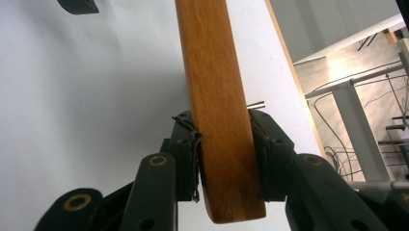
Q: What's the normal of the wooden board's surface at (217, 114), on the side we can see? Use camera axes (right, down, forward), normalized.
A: (0.07, -0.19, -0.98)
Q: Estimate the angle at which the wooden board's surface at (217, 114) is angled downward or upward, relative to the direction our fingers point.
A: 28 degrees upward
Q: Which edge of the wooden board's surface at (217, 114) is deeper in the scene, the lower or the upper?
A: the upper edge
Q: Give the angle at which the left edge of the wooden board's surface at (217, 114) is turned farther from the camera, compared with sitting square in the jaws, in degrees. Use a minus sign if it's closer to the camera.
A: -3
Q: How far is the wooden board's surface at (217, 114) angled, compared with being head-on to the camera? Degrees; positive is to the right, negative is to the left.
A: 7
